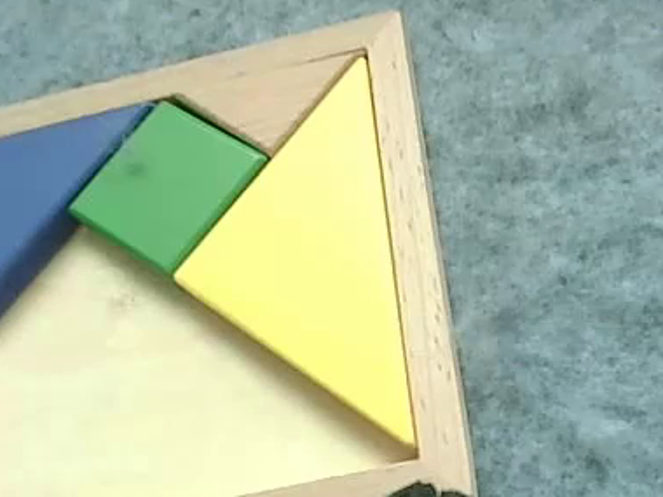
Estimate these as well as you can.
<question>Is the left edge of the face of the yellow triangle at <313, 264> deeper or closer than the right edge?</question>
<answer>deeper</answer>
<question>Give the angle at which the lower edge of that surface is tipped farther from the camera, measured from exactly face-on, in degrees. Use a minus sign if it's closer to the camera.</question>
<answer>-27</answer>
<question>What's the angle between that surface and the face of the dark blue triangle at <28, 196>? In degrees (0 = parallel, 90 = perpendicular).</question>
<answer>2 degrees</answer>
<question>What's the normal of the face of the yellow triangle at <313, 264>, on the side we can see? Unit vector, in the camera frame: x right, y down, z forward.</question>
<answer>x=-0.31, y=-0.45, z=-0.84</answer>
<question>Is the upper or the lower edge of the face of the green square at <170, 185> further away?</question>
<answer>upper</answer>
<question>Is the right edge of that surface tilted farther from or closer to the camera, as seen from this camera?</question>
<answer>closer</answer>
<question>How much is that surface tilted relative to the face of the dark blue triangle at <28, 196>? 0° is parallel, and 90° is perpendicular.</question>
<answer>0 degrees</answer>
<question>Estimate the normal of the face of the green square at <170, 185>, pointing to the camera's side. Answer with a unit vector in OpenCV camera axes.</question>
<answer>x=-0.34, y=-0.45, z=-0.83</answer>
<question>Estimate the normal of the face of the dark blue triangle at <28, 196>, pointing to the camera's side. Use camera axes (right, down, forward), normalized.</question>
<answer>x=-0.34, y=-0.45, z=-0.83</answer>
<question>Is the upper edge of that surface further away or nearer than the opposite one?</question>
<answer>further away</answer>
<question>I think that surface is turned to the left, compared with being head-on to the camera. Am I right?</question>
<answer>yep</answer>
